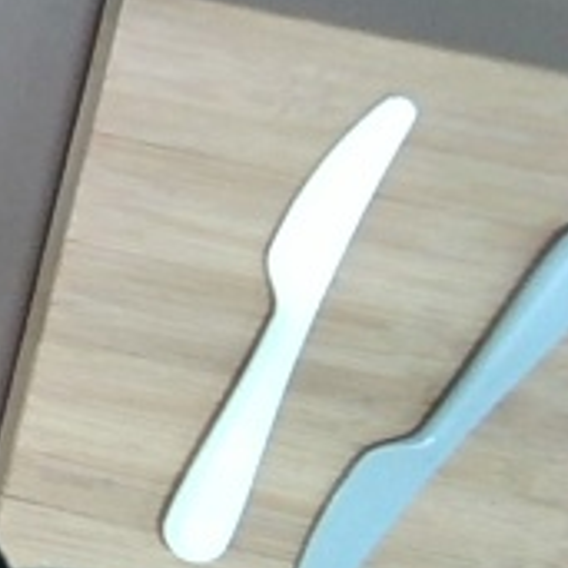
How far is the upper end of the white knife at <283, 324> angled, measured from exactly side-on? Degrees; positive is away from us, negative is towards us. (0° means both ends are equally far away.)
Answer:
-5
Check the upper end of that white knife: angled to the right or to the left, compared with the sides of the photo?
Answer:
right
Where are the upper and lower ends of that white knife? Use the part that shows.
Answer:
<380, 88> and <184, 561>
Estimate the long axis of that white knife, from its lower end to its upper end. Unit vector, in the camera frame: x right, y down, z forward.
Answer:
[0.38, -0.92, -0.06]
